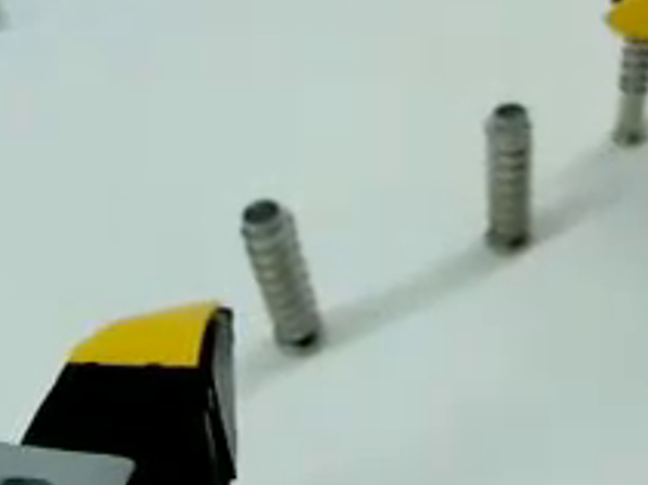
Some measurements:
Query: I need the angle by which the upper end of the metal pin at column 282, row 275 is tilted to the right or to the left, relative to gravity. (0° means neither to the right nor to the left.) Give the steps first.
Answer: Ends: upper column 260, row 200; lower column 307, row 349
Axis, lower to upper (right, down, forward): [-0.15, -0.70, -0.70]
Up: [-0.14, -0.69, -0.71]
Result: 0°
